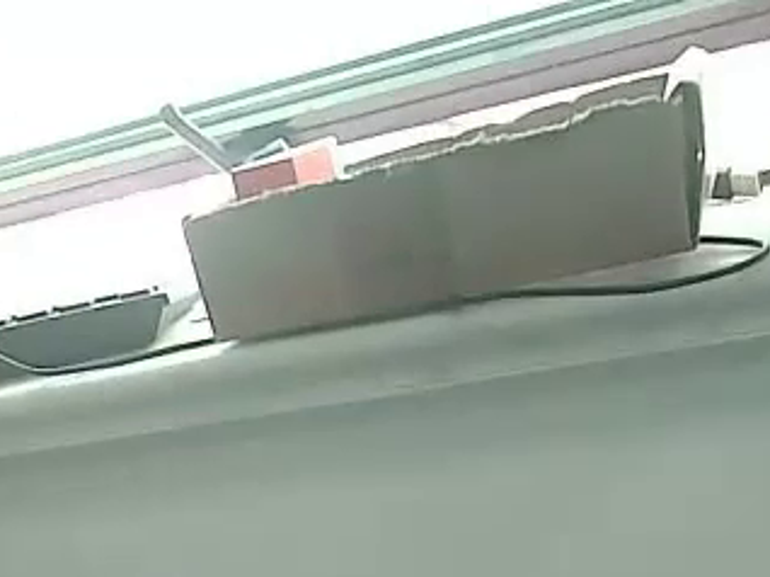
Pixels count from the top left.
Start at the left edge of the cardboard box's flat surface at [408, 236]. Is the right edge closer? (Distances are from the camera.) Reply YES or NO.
YES

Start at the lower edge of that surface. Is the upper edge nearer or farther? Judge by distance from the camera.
nearer

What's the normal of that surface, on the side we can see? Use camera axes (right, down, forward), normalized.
[-0.26, 0.34, -0.90]

